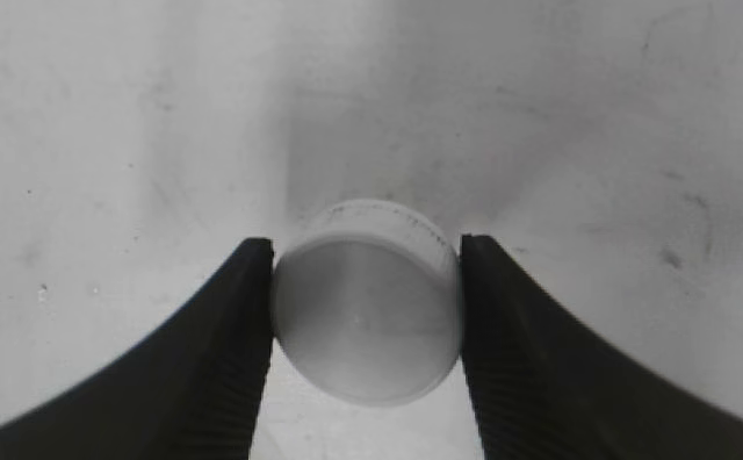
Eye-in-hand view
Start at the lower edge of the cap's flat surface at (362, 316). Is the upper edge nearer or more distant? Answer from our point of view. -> Nearer.
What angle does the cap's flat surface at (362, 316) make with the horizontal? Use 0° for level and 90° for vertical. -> 5°.
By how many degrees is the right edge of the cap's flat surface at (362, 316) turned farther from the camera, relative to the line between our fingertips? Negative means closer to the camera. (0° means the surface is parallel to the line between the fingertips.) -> -12
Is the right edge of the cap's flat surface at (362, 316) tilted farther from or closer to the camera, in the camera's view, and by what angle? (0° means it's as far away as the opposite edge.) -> Closer to the camera by 13°.
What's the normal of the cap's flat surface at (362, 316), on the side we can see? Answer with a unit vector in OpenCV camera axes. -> (-0.18, 0.34, -0.92)
